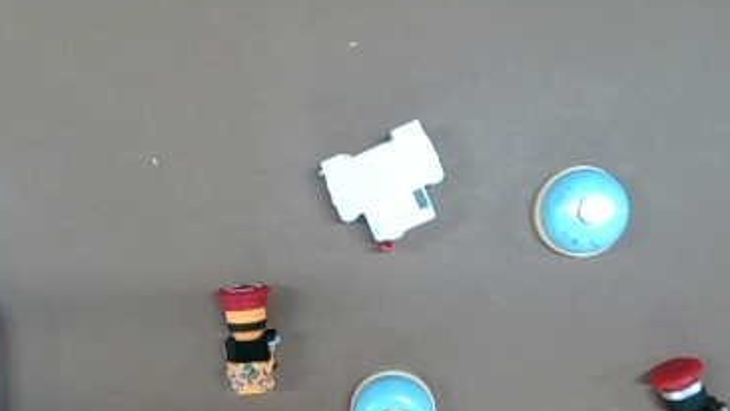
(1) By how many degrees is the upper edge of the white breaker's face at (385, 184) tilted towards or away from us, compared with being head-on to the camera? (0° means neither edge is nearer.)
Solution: Away by 3°.
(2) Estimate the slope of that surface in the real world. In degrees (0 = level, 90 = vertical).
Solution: 0°.
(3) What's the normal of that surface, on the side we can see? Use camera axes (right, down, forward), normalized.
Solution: [-0.01, -0.02, -1.00]
